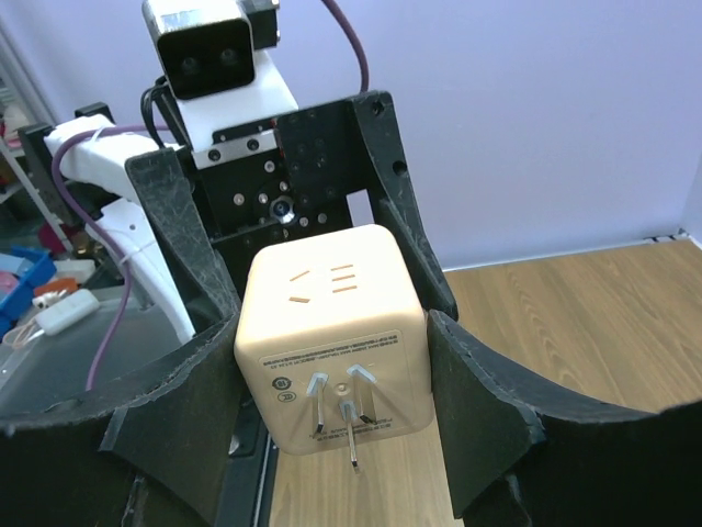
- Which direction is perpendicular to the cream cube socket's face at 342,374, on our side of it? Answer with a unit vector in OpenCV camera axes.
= (0.08, 0.43, -0.90)
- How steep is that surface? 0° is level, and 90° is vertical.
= 80 degrees
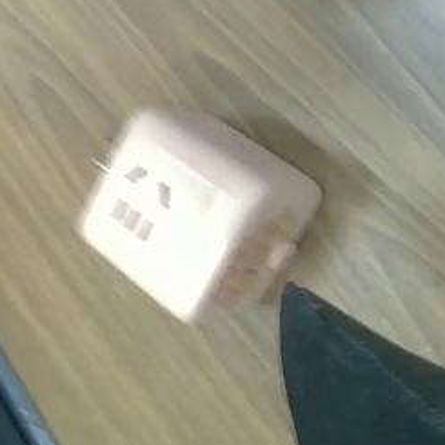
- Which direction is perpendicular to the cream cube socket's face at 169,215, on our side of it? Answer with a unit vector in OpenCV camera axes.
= (-0.45, 0.03, -0.89)
